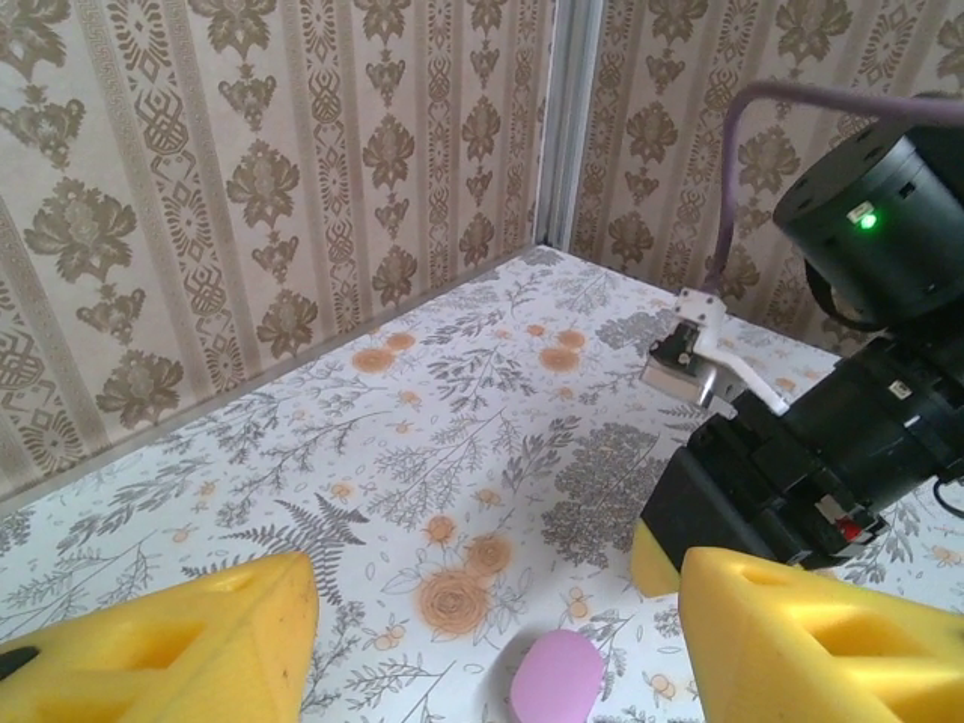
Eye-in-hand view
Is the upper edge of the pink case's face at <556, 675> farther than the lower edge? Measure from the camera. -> yes
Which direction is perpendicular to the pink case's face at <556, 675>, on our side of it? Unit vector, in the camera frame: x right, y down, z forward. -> x=0.04, y=-0.80, z=-0.59
